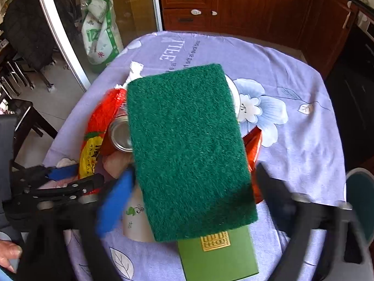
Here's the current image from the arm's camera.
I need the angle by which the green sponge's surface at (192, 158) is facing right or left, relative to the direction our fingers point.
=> 1° left
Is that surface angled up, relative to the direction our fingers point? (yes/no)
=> yes
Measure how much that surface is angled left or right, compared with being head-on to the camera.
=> 1° left
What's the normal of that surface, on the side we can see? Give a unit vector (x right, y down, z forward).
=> [-0.05, -0.09, -0.99]
